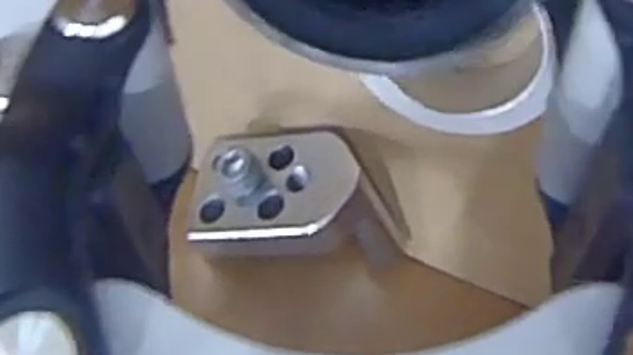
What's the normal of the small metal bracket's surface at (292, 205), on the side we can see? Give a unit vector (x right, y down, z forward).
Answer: x=-0.32, y=-0.37, z=-0.87
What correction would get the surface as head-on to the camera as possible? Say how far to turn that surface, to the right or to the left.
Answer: Turn it to the right by 21°.
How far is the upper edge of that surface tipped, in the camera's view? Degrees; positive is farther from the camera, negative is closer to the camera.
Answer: 22
